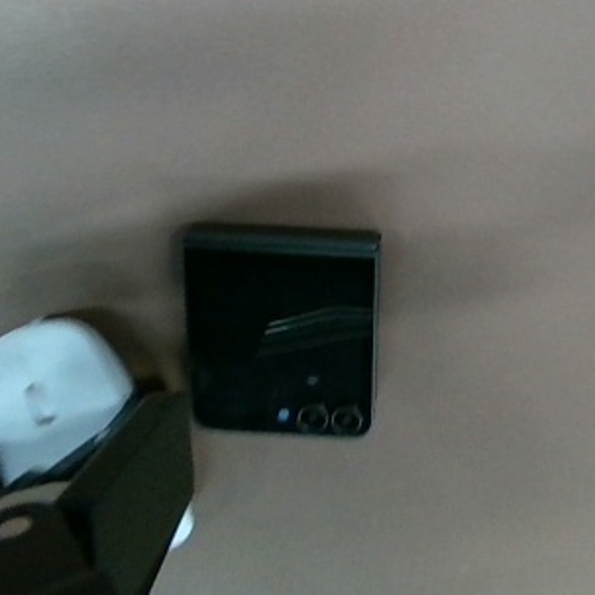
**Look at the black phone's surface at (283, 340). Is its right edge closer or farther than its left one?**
Closer.

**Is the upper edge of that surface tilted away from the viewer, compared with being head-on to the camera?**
No.

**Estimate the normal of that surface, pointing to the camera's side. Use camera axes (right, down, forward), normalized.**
x=-0.18, y=0.48, z=-0.86

